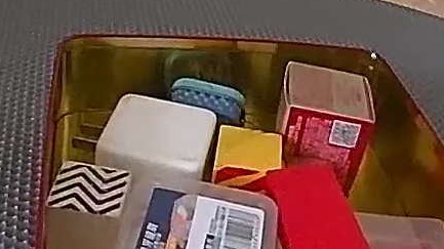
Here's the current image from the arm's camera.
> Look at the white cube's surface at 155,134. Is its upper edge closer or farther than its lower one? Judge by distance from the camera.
farther
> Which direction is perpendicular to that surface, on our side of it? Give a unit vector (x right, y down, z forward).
[0.17, -0.80, -0.58]
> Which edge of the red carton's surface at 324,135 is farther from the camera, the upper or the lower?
the lower edge
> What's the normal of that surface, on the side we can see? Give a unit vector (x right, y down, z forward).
[-0.06, 0.49, -0.87]
